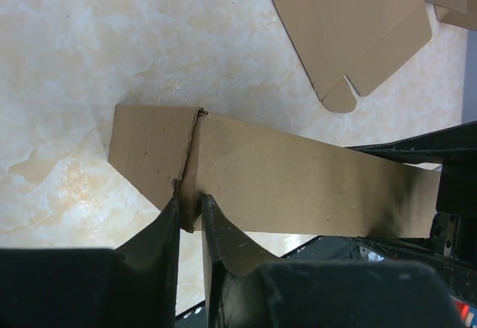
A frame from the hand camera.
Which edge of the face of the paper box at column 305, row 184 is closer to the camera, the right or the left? The left edge.
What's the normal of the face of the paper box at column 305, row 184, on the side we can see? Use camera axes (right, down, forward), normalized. [0.59, 0.10, -0.80]
